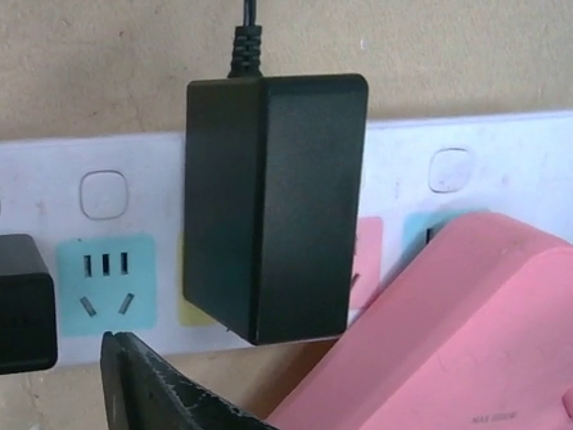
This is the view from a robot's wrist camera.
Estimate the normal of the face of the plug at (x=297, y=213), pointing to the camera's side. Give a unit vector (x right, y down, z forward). [0.49, 0.16, -0.85]
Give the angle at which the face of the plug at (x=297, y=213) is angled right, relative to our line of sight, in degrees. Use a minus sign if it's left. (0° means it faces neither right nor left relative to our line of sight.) 31
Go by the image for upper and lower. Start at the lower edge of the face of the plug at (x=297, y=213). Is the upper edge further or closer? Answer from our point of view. Closer
